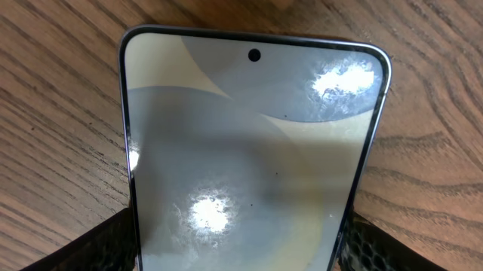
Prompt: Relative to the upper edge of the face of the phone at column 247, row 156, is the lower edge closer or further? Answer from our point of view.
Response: Further.

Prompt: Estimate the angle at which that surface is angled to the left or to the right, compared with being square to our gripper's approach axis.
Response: To the left by 1 degree.

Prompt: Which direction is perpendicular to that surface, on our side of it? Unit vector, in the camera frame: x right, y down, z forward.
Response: [-0.03, 0.33, -0.94]

